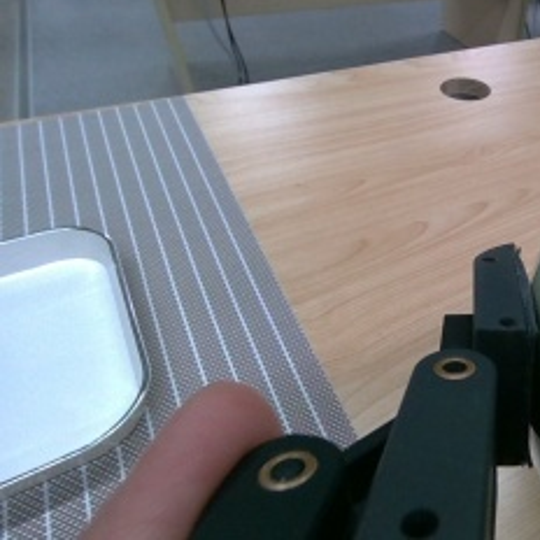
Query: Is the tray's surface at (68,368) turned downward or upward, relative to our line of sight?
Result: Up.
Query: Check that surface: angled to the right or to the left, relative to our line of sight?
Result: Left.
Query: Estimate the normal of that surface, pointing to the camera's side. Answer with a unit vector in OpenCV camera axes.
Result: x=-0.23, y=-0.68, z=-0.70
